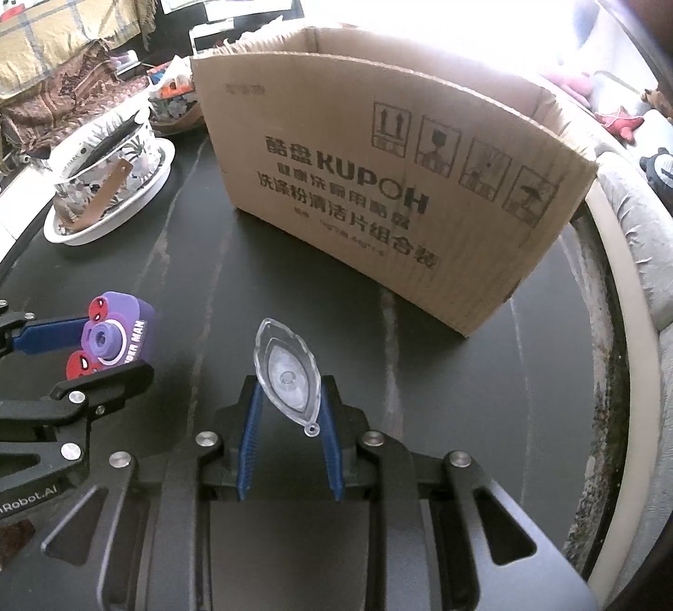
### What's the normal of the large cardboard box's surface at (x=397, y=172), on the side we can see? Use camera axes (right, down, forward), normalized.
(-0.56, 0.72, -0.42)

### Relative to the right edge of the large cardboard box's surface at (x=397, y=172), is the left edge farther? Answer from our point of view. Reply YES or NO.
YES

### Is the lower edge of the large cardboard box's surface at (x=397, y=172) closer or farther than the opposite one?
farther

